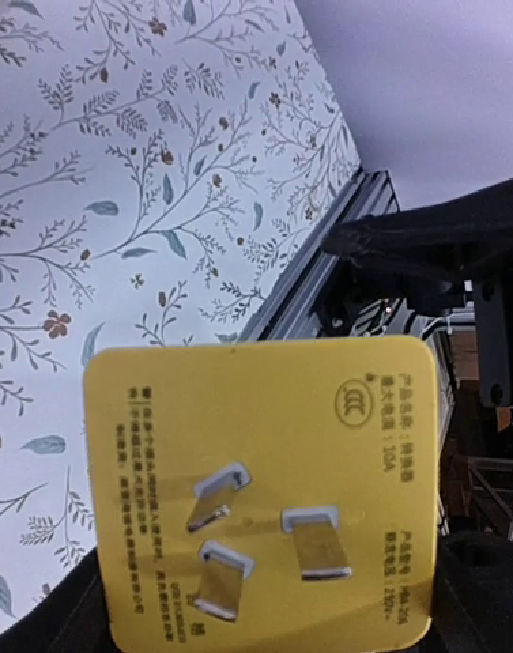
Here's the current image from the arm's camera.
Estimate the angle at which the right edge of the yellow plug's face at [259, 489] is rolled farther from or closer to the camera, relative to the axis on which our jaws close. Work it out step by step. Normal (right, down, forward): x=0.01, y=-0.06, z=-1.00
Line between the fingertips: x=1.00, y=0.00, z=-0.03
Result: Farther from the camera by 2°.
